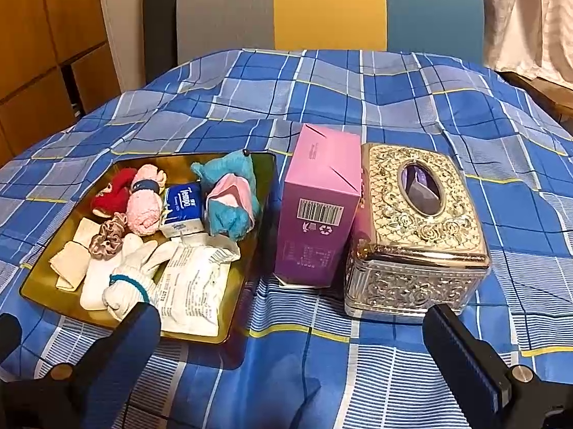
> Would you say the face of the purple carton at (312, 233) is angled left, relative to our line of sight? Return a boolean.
true
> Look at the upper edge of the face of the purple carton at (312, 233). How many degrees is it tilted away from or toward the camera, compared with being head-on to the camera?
44 degrees toward
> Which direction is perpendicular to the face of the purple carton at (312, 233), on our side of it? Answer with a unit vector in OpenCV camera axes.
x=-0.19, y=0.65, z=-0.74
